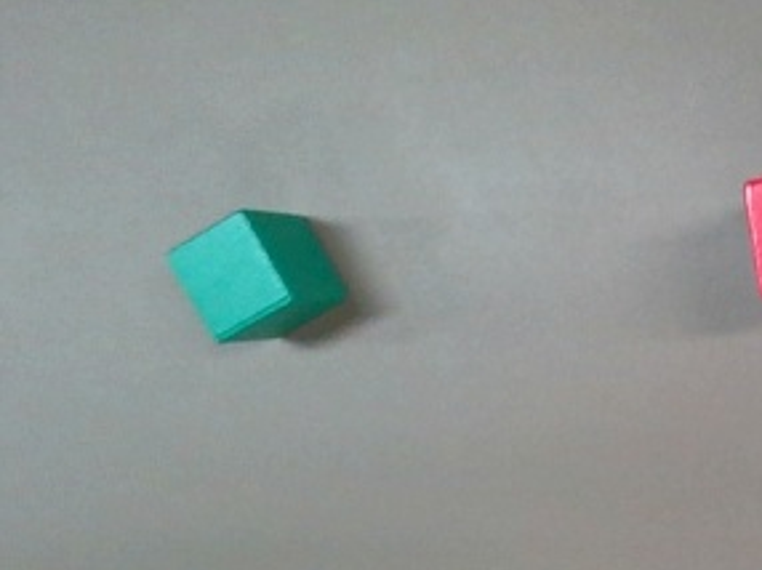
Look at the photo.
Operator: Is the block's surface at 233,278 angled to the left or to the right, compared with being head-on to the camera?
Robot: left
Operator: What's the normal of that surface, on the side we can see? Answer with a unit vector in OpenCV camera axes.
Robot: [-0.52, 0.01, -0.85]
